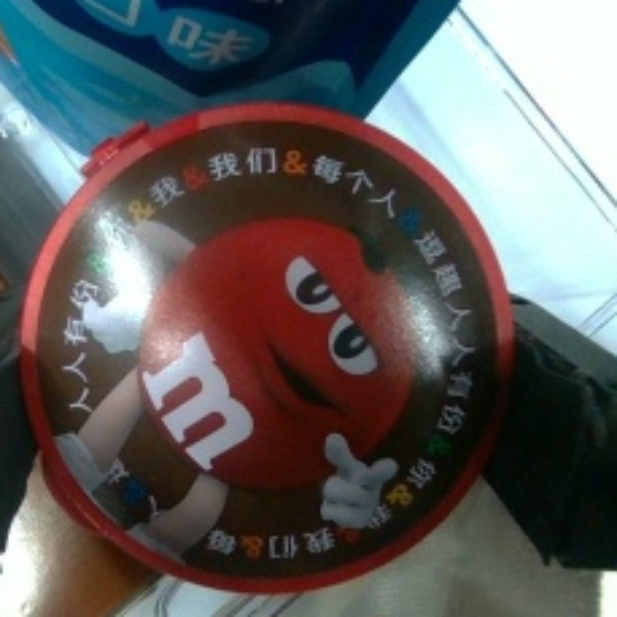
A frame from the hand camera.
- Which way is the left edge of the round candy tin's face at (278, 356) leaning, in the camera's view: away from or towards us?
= Towards us.
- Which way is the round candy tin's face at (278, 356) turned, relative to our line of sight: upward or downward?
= Downward.
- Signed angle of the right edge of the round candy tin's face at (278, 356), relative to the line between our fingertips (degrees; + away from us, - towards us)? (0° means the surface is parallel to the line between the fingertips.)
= -1
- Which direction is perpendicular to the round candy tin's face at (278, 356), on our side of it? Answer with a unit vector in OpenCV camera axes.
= (0.19, 0.10, -0.98)
